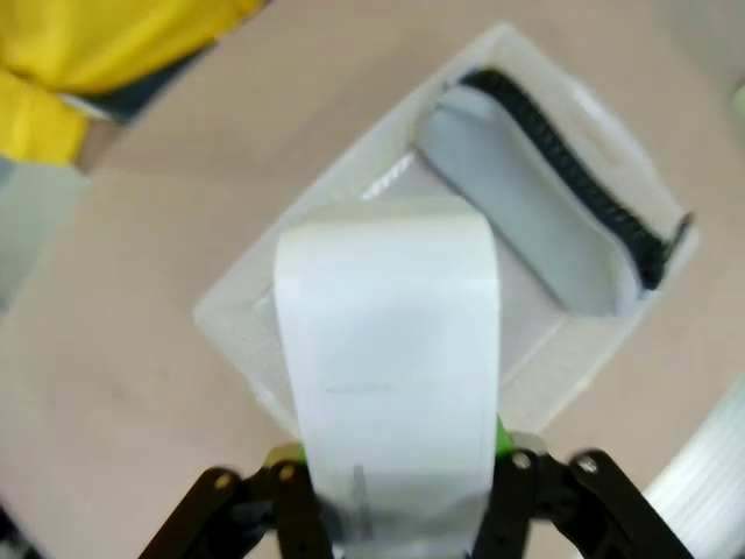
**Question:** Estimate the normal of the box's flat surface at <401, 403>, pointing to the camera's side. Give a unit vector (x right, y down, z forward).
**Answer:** x=-0.01, y=0.26, z=-0.97

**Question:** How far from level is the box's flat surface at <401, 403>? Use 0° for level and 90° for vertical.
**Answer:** 16°.

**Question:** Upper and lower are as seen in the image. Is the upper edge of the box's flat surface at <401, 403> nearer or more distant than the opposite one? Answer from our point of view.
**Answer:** Nearer.

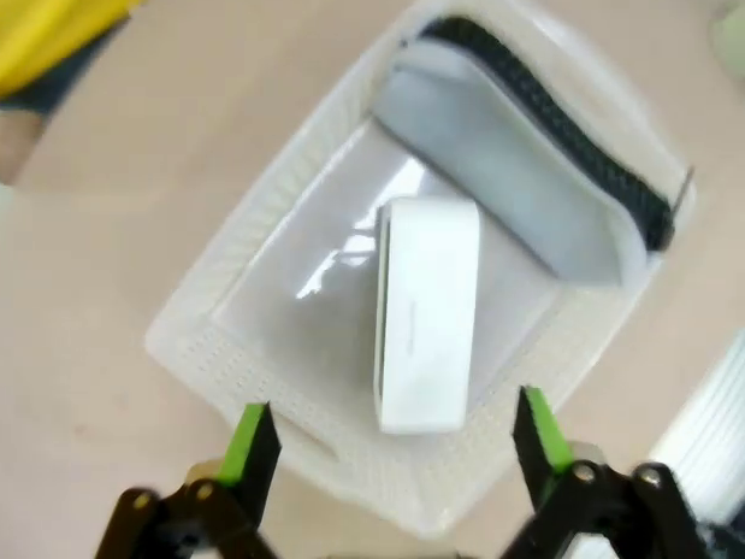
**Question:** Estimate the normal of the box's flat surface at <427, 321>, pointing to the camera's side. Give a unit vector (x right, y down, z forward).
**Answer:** x=0.06, y=0.13, z=-0.99

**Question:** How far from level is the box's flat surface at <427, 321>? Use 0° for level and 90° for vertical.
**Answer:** 2°.

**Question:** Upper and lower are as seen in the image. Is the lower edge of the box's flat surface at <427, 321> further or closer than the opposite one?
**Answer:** Further.

